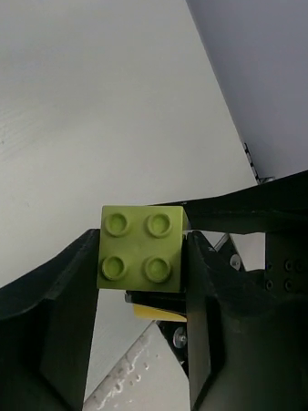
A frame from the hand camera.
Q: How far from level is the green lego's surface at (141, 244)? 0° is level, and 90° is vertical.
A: 49 degrees.
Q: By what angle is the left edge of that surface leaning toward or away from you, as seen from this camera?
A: 7 degrees away.
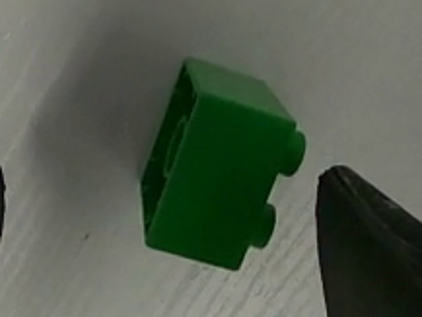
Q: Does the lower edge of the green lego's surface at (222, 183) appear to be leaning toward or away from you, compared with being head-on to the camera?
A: Away.
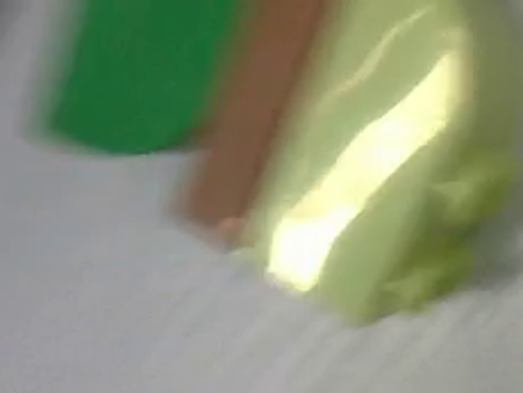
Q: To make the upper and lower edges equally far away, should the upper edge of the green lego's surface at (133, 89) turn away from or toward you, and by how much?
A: Turn it 3 degrees away from me.
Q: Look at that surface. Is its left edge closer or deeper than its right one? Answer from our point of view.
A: Deeper.
